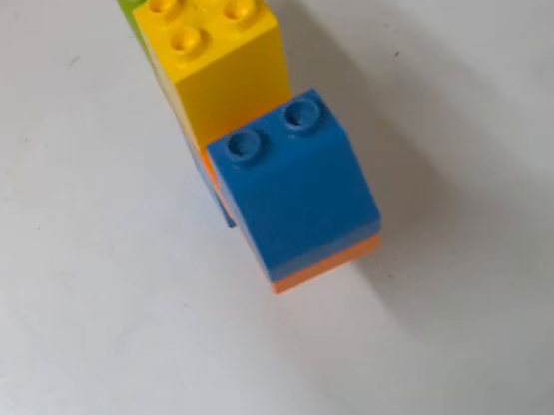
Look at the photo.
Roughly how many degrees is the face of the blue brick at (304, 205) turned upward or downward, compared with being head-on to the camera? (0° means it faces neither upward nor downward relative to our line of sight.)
22 degrees down
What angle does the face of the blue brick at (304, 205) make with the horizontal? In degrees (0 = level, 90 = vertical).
52 degrees
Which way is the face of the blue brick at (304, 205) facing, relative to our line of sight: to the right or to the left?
right
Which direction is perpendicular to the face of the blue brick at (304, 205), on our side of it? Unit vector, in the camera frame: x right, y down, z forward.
x=0.32, y=0.35, z=-0.88
